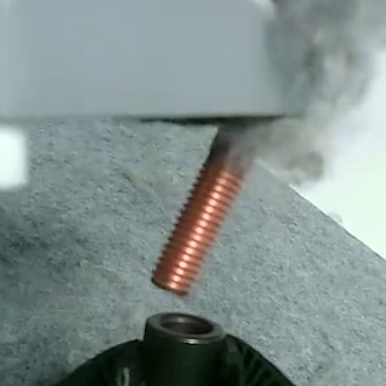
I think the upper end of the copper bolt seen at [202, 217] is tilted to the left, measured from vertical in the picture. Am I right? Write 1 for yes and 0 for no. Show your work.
Ends: upper [240, 143]; lower [164, 289]
Result: 0
